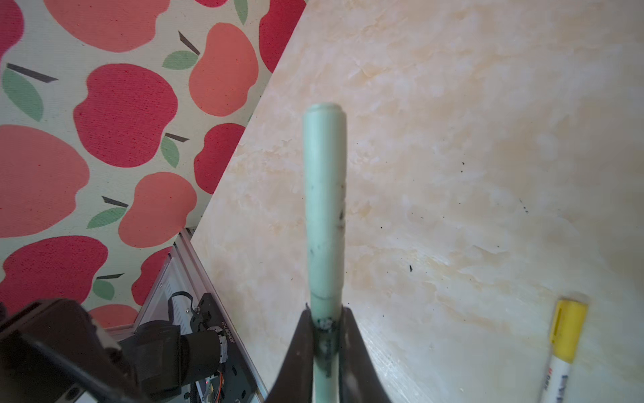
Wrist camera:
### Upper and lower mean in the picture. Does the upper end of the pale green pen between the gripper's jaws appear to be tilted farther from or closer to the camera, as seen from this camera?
Closer to the camera.

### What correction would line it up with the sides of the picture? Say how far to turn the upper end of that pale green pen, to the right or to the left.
Turn it 1 deg to the right.

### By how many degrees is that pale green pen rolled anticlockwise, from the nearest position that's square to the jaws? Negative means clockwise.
1

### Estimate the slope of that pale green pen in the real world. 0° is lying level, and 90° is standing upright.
31 deg.

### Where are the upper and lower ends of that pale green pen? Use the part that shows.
(324, 103) and (327, 402)

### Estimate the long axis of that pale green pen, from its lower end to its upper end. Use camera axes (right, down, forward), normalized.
(-0.02, -0.93, -0.37)

